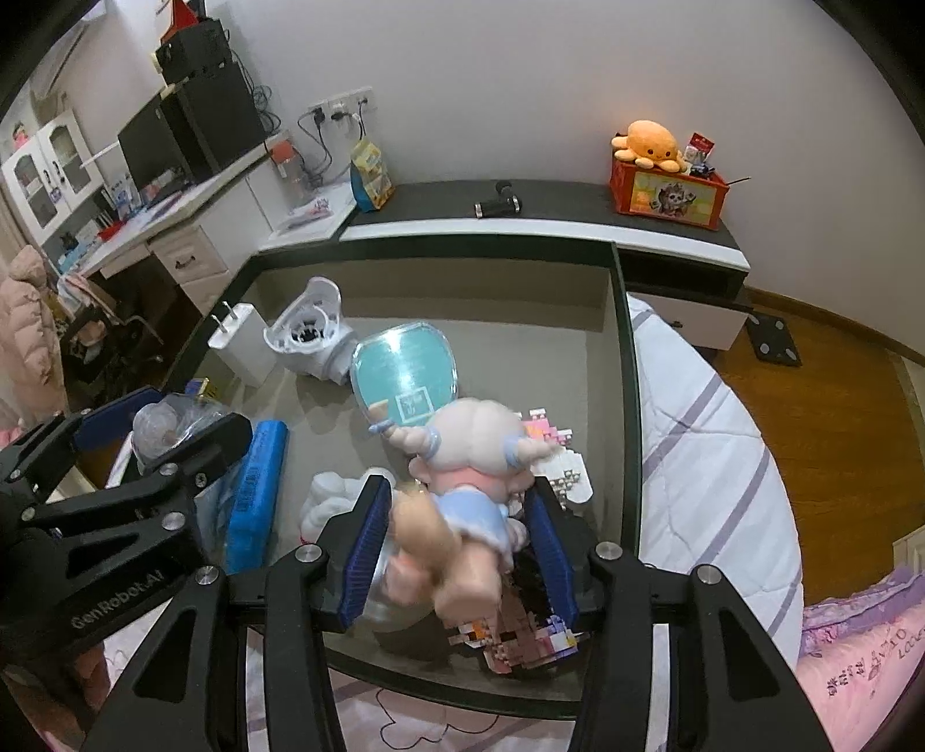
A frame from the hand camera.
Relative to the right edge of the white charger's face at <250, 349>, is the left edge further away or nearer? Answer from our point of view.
nearer

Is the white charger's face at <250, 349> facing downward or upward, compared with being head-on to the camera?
downward

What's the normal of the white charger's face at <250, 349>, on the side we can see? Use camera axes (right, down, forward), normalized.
(0.94, 0.19, -0.29)

